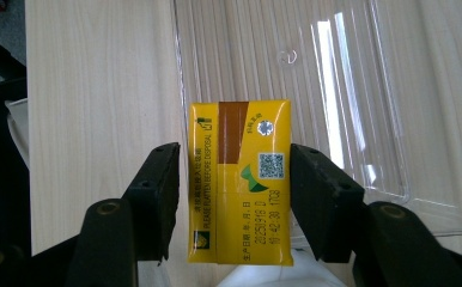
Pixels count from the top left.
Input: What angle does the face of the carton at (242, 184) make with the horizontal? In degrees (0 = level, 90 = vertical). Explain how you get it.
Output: Normal (right, down, forward): [-0.02, -0.10, -0.99]
Up: [-0.02, -0.10, -0.99]
Result: 0°
